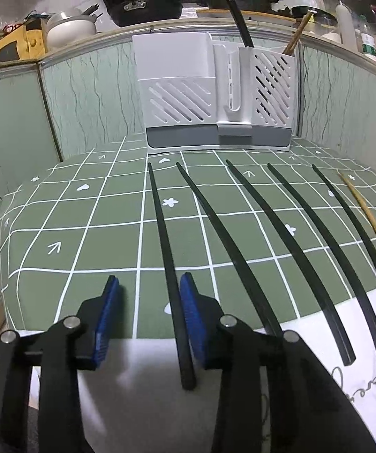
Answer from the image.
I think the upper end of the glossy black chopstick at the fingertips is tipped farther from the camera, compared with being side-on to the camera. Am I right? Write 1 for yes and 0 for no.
1
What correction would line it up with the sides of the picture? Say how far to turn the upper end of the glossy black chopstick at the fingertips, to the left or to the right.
Turn it right by 10°.
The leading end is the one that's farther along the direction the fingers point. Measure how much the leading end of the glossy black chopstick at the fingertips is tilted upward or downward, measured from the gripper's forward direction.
Up by 25°.
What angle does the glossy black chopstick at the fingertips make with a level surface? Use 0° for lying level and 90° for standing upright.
0°.
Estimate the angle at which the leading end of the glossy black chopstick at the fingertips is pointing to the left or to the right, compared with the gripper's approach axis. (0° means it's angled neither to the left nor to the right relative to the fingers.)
Left by 4°.
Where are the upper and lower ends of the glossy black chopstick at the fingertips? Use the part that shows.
(149, 162) and (189, 390)
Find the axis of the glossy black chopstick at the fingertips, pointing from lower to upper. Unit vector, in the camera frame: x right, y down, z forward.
(-0.21, -0.63, 0.75)
